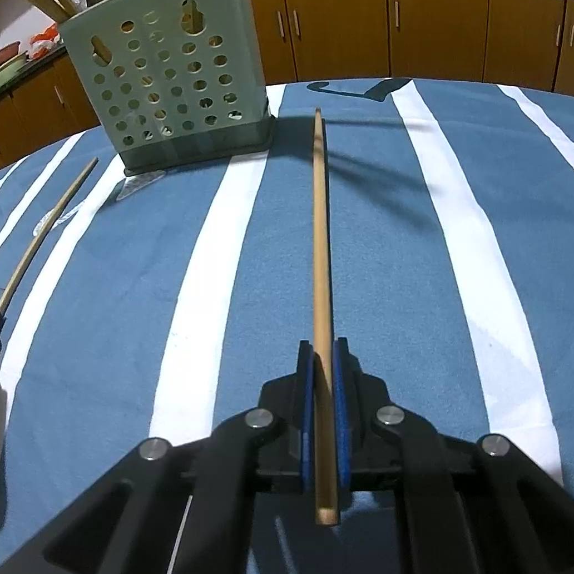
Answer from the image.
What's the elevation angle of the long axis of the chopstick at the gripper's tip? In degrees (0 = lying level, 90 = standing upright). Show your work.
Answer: Ends: upper (x=317, y=108); lower (x=327, y=525)
Axis, lower to upper (right, down, forward): x=0.05, y=-0.78, z=0.63
Up: x=-0.17, y=-0.59, z=-0.79
Result: 3°
